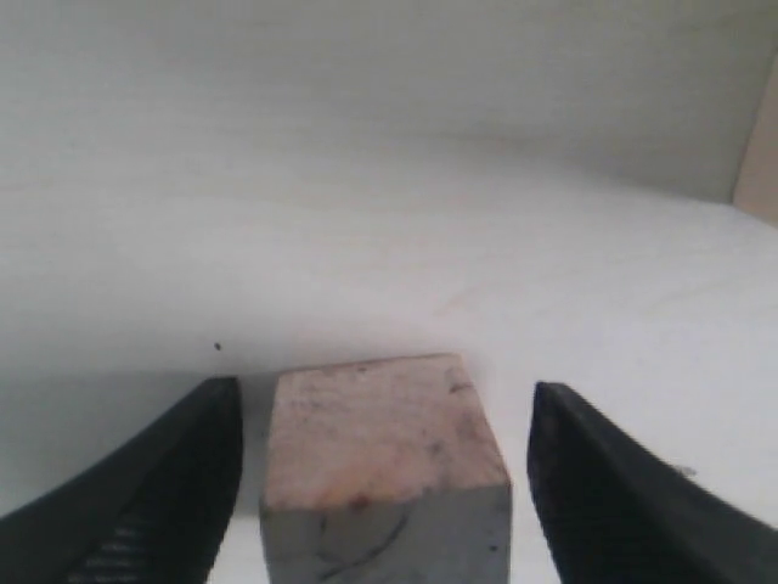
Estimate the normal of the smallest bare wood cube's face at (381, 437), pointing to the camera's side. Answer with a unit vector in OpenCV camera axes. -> x=-0.06, y=-0.90, z=-0.43
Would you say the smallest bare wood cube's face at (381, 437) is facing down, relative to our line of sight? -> No.
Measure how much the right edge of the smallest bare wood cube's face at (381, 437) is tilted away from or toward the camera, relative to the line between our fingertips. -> 4° toward.
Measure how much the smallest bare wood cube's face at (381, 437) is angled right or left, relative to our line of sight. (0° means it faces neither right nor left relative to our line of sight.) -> 6° left.
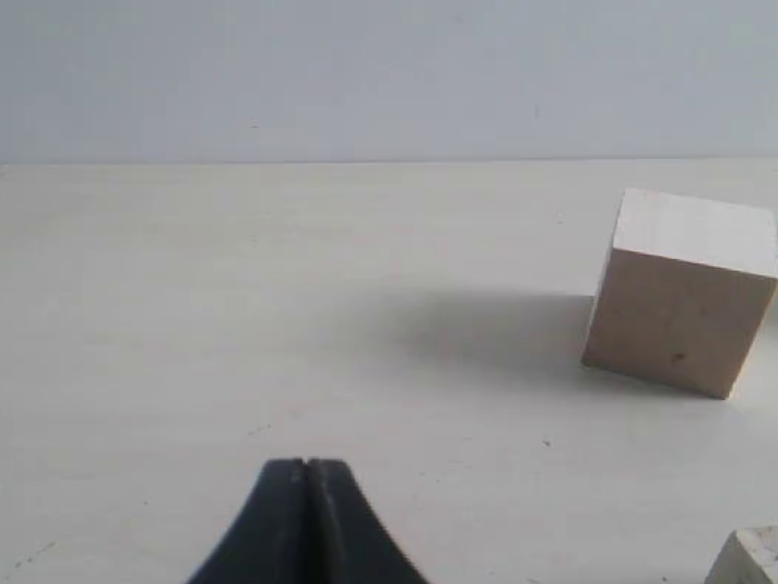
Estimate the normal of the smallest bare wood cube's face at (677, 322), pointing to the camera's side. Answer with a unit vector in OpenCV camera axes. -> x=-0.33, y=0.50, z=-0.80
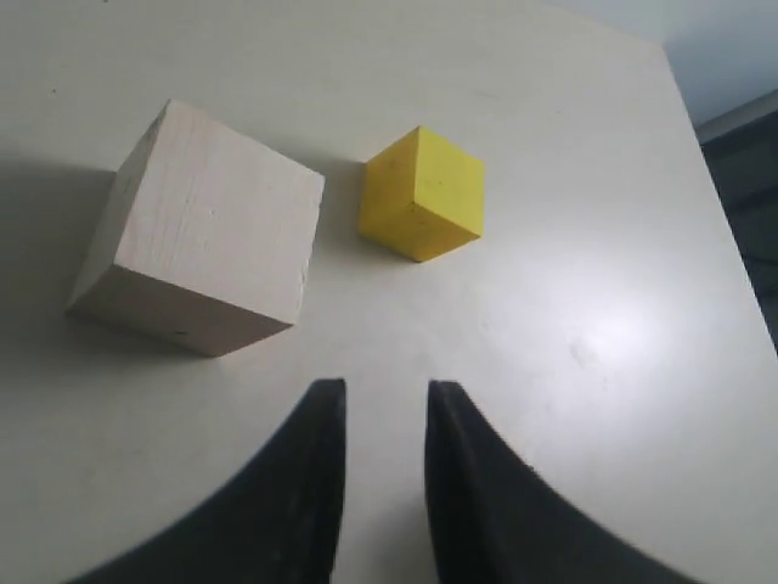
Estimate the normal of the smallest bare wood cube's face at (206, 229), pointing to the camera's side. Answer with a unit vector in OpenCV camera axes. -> x=0.59, y=-0.25, z=-0.77
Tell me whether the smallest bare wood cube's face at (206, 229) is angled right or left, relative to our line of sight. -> Right.
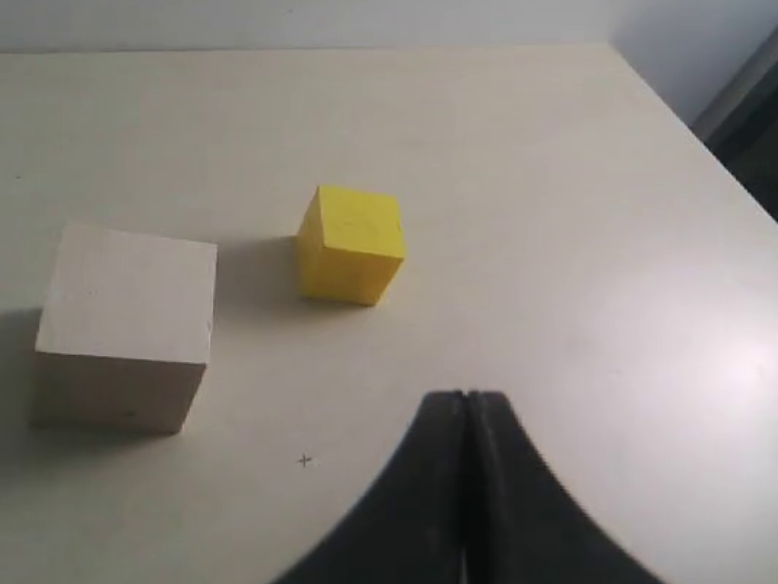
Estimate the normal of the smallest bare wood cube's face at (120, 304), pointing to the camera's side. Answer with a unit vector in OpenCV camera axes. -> x=0.36, y=-0.59, z=-0.72
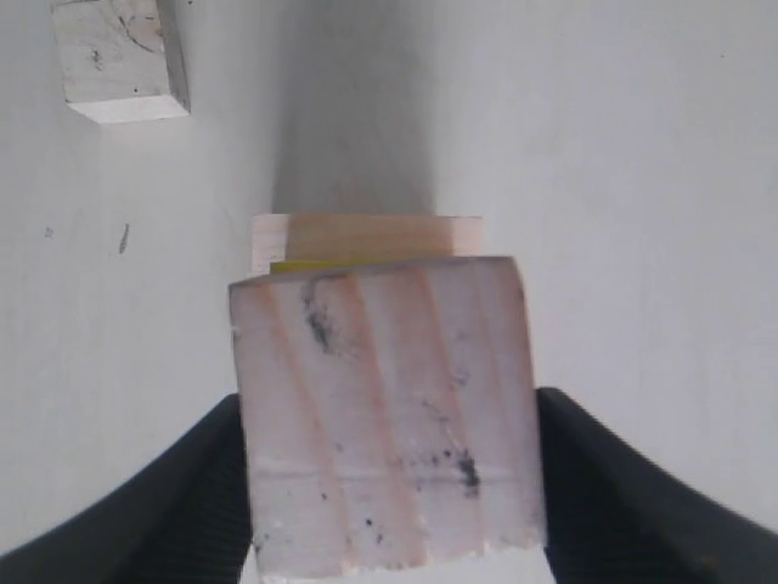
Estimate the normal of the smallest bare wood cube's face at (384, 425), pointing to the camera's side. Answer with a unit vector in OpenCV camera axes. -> x=0.10, y=0.04, z=-0.99
